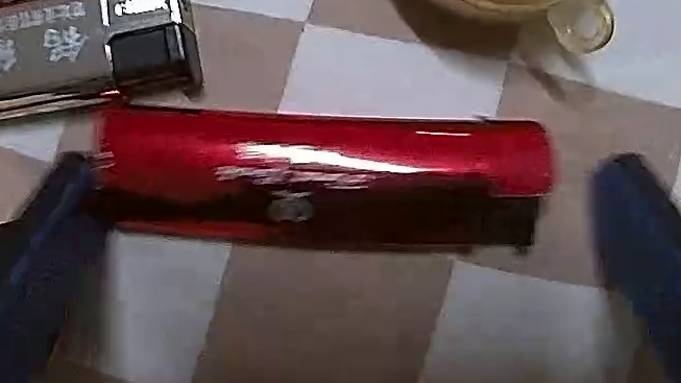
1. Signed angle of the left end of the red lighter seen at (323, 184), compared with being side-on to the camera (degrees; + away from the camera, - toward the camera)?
1
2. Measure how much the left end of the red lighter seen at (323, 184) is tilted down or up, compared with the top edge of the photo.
up by 4°
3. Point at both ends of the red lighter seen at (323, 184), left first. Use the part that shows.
(95, 159) and (553, 191)
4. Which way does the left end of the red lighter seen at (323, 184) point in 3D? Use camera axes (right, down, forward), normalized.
(-1.00, -0.06, 0.00)
